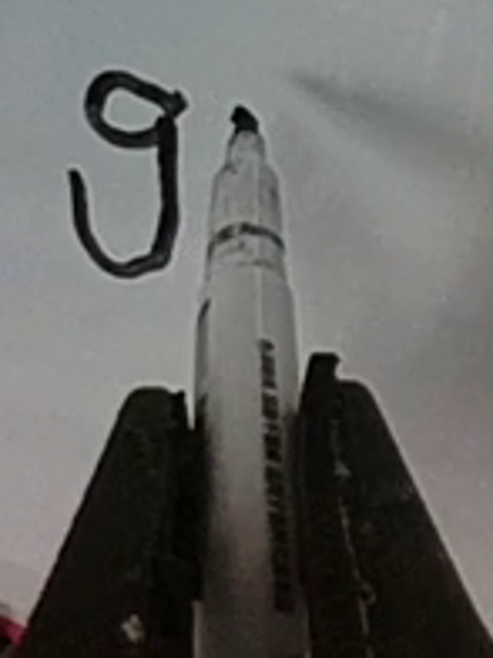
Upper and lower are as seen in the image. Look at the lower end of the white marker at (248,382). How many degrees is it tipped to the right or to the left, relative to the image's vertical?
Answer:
0°
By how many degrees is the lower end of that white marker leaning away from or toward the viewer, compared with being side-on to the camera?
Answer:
toward by 54°
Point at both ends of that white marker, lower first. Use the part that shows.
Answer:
(248,656) and (247,109)
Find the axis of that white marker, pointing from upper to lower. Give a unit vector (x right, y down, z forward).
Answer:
(0.00, 0.60, -0.80)
